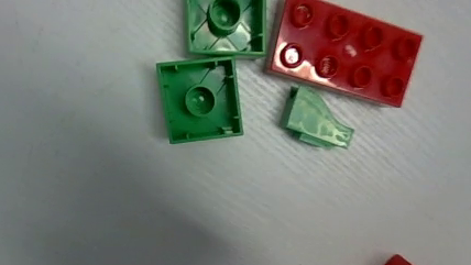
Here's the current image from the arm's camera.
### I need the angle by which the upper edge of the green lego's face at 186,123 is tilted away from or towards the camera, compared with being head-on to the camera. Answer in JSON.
{"direction": "towards", "degrees": 3}

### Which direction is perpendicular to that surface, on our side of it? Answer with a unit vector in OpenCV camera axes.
x=0.17, y=0.07, z=-0.98

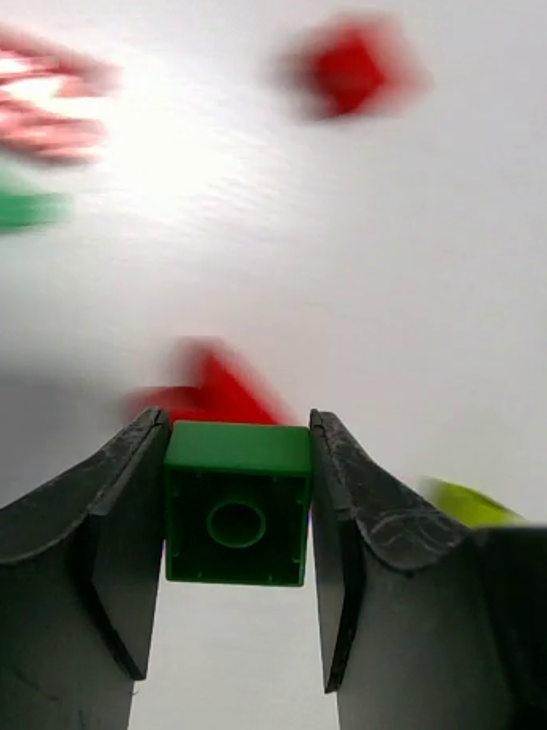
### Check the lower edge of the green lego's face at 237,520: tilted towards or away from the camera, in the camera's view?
Away

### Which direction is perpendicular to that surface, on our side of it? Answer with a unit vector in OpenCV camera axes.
x=0.02, y=0.41, z=-0.91

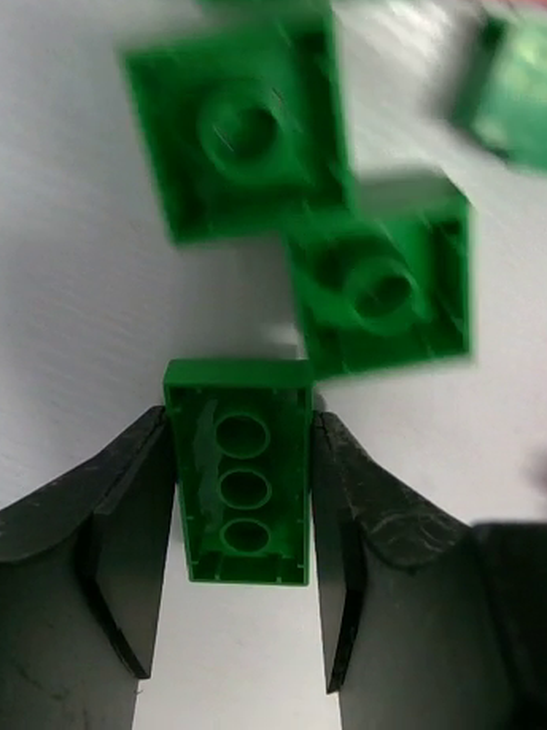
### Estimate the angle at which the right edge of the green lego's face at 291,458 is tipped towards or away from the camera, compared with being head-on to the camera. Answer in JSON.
{"direction": "towards", "degrees": 4}

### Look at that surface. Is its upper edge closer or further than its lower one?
Closer

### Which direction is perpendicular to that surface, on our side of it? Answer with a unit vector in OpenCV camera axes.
x=-0.07, y=0.53, z=-0.84

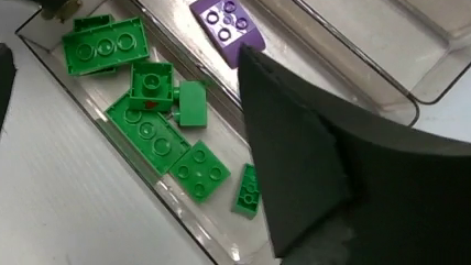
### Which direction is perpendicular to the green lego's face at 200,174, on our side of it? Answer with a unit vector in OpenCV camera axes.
x=0.04, y=-0.02, z=-1.00

